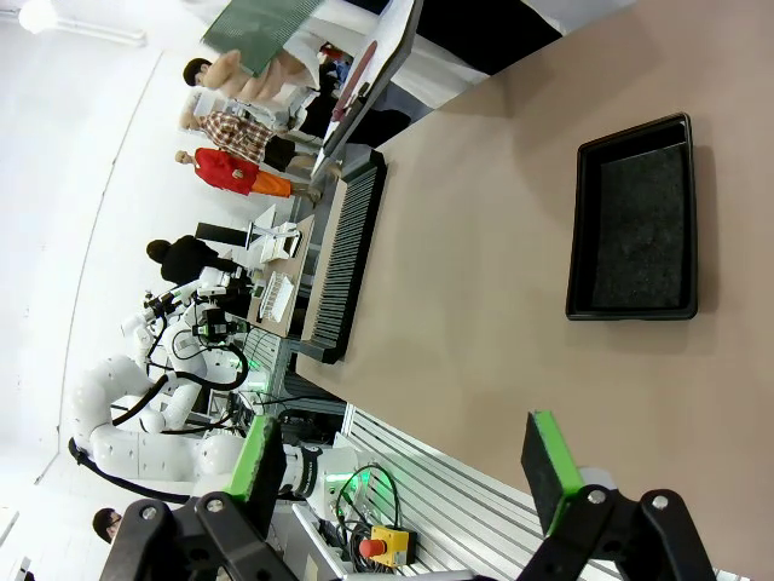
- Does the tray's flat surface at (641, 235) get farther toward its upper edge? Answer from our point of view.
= Yep
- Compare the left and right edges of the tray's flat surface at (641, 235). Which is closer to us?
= The right edge
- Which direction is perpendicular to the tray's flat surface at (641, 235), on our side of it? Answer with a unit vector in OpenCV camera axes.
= x=-0.85, y=-0.25, z=-0.46
